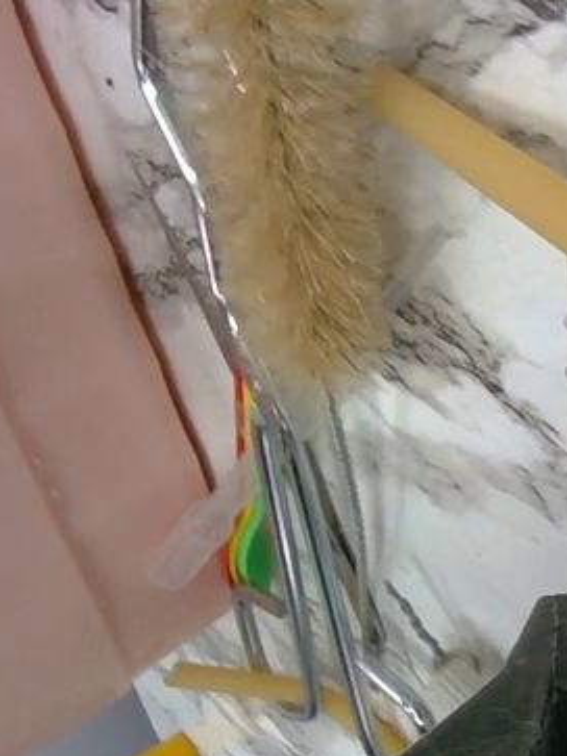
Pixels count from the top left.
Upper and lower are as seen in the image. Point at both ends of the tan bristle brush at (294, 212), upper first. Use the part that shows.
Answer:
(261, 0) and (323, 398)
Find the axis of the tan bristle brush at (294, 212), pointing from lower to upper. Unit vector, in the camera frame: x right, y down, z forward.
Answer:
[-0.14, -0.90, -0.41]
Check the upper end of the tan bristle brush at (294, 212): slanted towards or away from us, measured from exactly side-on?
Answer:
towards
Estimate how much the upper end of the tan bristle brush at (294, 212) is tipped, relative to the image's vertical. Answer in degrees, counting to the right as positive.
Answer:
-9
